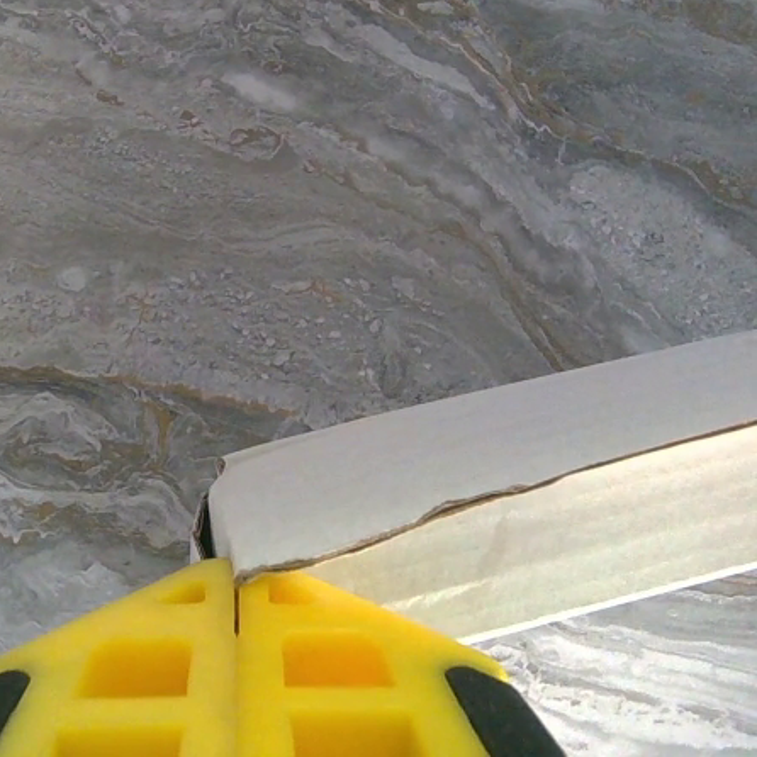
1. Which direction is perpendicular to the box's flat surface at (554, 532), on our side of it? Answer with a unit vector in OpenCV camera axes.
x=0.42, y=0.27, z=-0.86
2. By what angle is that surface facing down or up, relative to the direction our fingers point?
11° up
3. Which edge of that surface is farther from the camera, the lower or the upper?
Lower
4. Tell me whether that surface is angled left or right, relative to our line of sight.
Right
